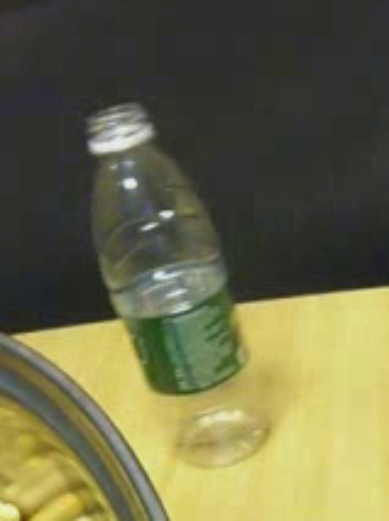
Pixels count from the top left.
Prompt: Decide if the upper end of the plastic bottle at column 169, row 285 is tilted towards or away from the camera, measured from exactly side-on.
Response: Towards.

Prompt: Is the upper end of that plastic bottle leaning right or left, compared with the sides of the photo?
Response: Left.

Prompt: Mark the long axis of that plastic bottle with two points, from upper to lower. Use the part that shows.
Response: column 109, row 107 and column 233, row 462

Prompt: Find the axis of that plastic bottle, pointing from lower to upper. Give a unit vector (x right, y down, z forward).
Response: [-0.27, -0.92, -0.28]

